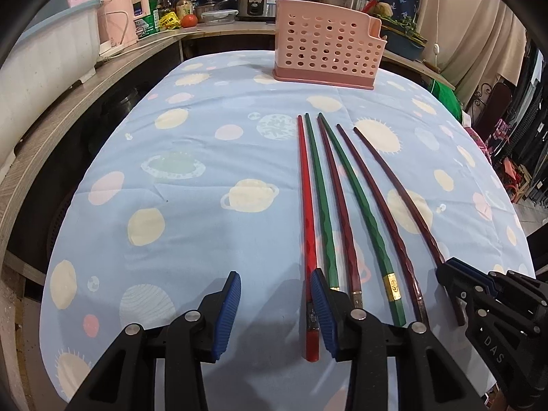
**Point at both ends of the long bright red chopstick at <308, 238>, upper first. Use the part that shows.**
<299, 115> and <310, 361>

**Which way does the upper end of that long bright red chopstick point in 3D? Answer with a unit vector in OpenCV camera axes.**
[0.04, -0.82, 0.56]

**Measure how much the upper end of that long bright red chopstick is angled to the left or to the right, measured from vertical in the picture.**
2 deg left

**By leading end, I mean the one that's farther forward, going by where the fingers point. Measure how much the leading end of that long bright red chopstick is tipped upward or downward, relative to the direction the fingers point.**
44 deg up

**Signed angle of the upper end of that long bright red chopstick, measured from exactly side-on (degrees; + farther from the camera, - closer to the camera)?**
37

